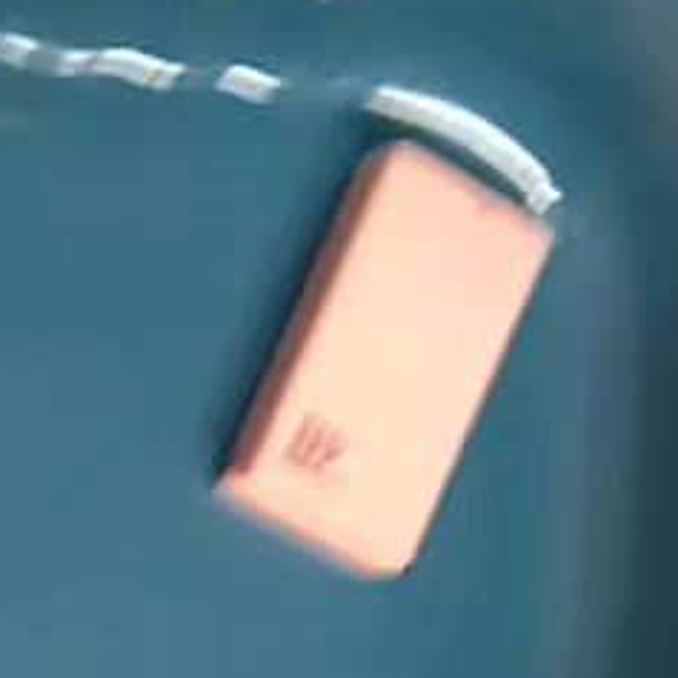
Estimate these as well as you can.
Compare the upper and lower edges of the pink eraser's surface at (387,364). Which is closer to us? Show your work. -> Normal (right, down, forward): (0.47, -0.15, -0.87)
Result: lower
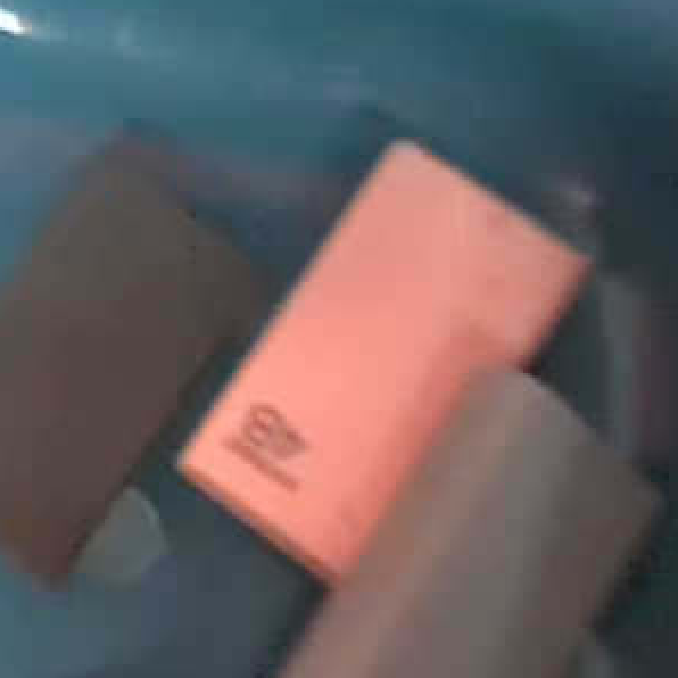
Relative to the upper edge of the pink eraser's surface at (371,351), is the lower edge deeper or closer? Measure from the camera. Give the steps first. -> Normal (right, down, forward): (0.21, -0.21, -0.96)
Result: closer
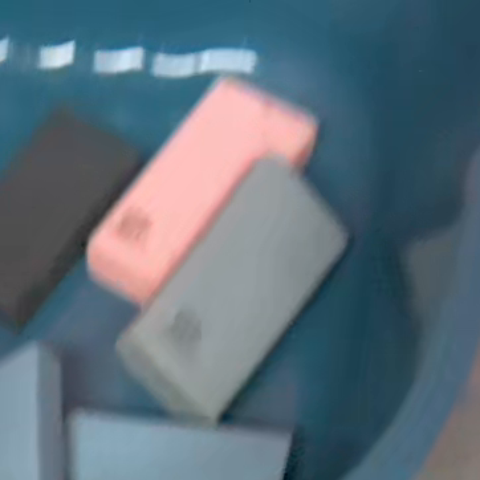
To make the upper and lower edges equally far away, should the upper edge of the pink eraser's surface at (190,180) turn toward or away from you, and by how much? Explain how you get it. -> Normal (right, down, forward): (0.08, -0.64, -0.77)
Result: turn it 43 deg toward me
